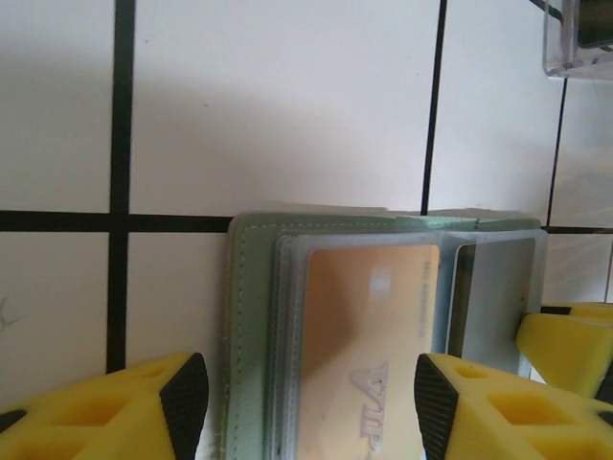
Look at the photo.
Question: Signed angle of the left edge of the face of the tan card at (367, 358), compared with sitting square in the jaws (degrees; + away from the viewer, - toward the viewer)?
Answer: -34

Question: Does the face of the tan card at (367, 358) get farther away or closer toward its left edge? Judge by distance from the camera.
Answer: Closer.

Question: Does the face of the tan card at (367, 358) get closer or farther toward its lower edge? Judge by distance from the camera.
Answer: Farther.

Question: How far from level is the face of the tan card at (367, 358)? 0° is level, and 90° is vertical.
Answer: 1°.

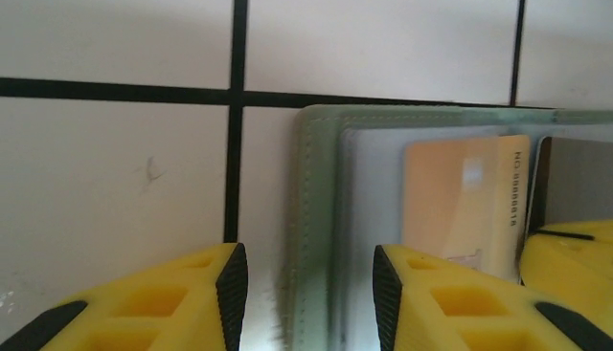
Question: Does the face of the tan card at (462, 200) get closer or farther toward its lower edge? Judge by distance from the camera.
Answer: Farther.

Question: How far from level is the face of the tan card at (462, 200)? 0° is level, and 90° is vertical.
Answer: 4°.

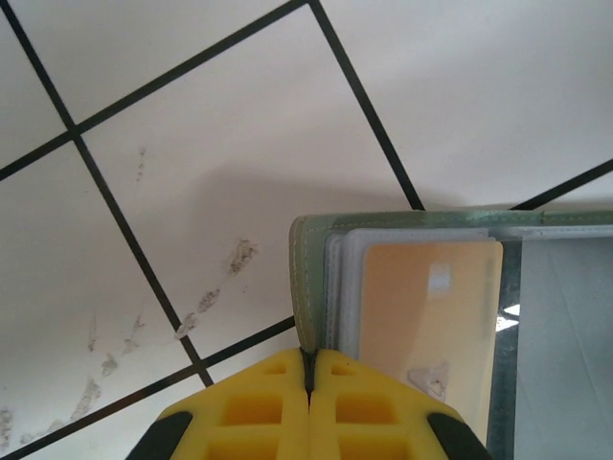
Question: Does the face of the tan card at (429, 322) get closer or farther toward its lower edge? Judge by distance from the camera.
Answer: Farther.

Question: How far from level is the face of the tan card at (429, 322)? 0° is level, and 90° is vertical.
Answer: 6°.

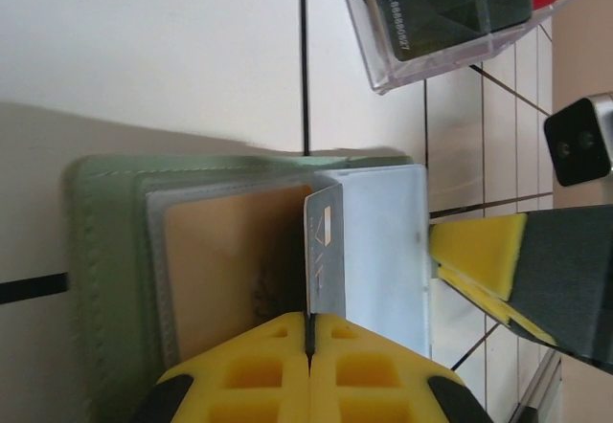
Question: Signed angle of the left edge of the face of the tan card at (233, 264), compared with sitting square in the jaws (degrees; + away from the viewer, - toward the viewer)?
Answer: -46

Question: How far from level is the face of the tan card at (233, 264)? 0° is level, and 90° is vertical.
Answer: 4°.

